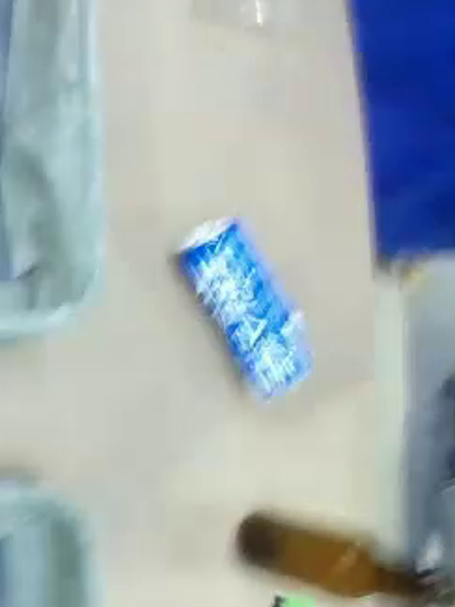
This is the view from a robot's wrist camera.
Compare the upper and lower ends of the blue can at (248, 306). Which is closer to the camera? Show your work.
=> Ends: upper (199, 227); lower (295, 387)
Axis, lower to upper (right, down, forward): x=-0.50, y=-0.83, z=-0.25
Result: The upper end.
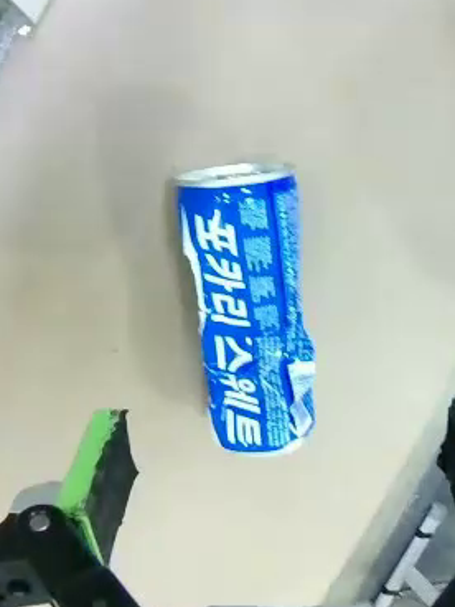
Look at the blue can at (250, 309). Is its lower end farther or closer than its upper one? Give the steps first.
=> Ends: lower (271, 453); upper (231, 165)
Axis, upper to lower (right, down, forward): x=0.14, y=0.91, z=0.39
Result: Farther.
